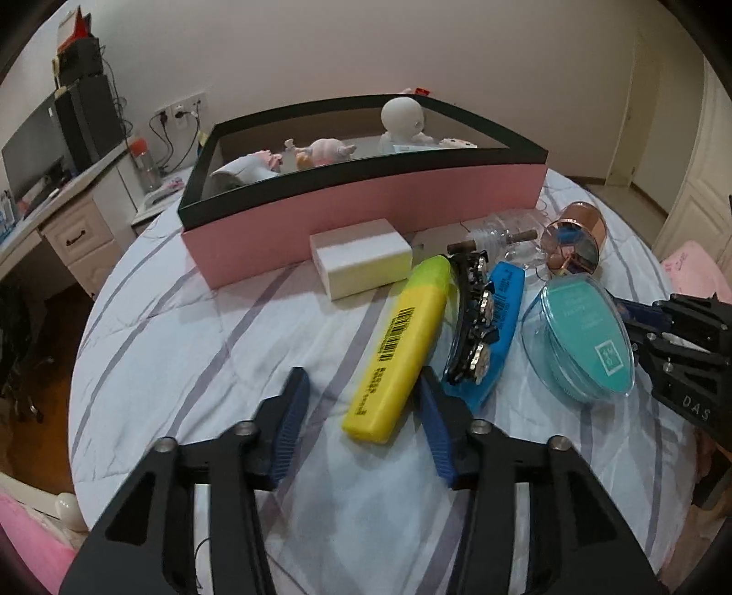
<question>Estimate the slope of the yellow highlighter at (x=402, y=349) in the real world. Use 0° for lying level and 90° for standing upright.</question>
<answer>5 degrees</answer>
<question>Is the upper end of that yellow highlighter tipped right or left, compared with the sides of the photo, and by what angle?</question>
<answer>right by 23 degrees</answer>
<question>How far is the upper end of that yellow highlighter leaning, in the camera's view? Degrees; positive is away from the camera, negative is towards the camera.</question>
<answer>28</answer>
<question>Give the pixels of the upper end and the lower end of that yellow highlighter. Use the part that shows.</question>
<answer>(x=440, y=255) and (x=360, y=440)</answer>
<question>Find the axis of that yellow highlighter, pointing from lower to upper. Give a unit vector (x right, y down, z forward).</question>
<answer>x=0.41, y=-0.75, z=0.51</answer>
